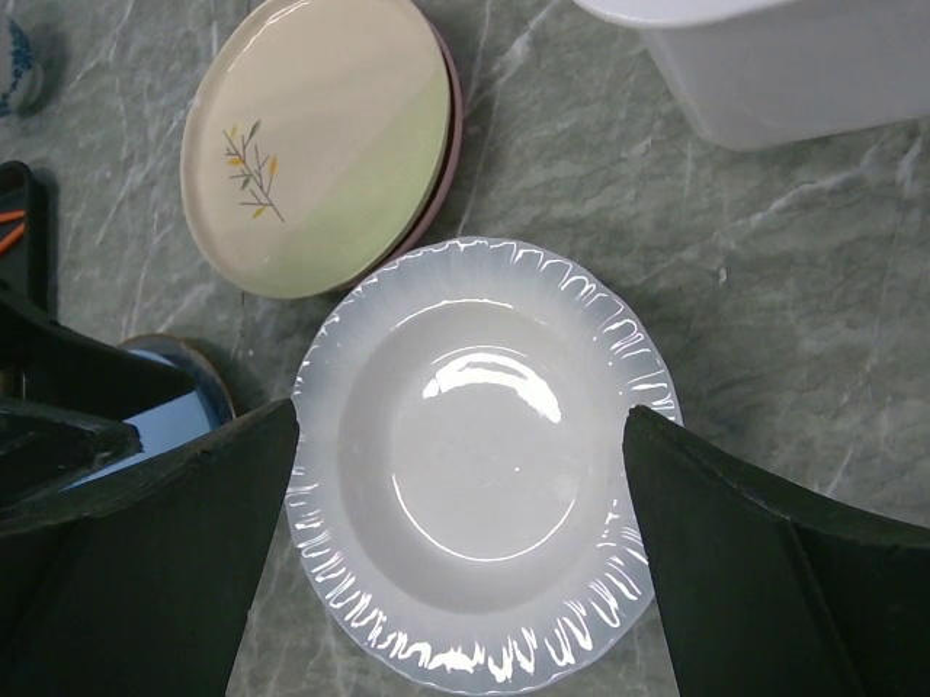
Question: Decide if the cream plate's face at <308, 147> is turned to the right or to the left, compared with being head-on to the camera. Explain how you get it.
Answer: Normal (right, down, forward): [-0.43, -0.07, -0.90]
Result: to the left

